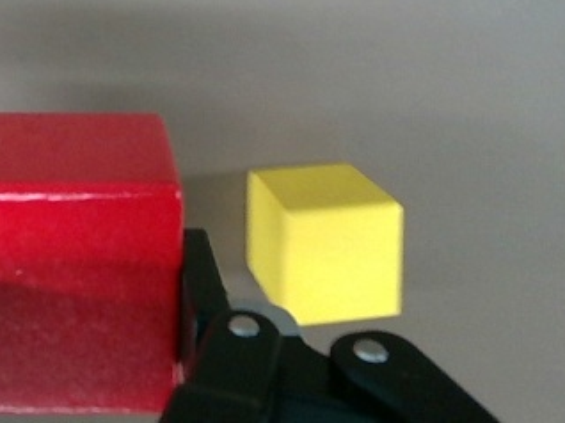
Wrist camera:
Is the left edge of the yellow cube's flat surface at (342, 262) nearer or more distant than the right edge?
Nearer
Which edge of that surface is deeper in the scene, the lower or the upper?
Lower
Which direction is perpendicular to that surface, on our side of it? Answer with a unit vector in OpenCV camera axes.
[0.30, 0.32, -0.90]
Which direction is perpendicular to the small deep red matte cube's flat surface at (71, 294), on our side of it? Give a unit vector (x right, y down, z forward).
[0.24, 0.39, -0.89]
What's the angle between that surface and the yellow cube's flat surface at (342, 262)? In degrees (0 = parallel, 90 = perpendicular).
5 deg
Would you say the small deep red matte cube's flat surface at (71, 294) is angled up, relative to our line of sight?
No
